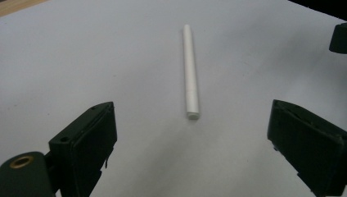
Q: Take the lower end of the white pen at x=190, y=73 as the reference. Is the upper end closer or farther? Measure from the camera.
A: farther
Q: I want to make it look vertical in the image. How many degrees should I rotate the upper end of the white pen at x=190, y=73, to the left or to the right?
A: turn it right by 4 deg
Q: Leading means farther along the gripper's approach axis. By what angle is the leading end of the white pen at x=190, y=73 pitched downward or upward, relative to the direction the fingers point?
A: up by 39 deg
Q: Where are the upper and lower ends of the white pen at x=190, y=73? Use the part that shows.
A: x=186, y=24 and x=193, y=119
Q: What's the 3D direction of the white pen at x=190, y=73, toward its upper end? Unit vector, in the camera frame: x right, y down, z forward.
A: (-0.01, -0.84, 0.55)
